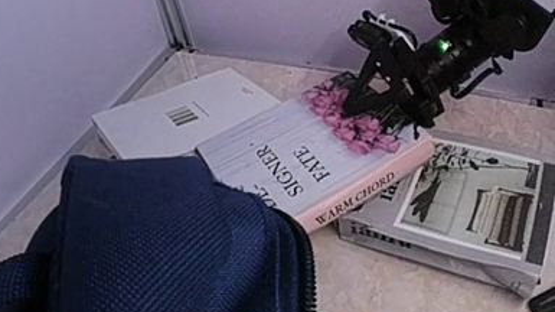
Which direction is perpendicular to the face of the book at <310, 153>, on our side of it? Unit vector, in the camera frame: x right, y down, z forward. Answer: (-0.17, -0.70, -0.69)
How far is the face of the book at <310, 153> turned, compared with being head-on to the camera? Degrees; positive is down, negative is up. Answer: -45
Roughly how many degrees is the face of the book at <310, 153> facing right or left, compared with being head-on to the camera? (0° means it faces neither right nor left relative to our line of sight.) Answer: 10 degrees left
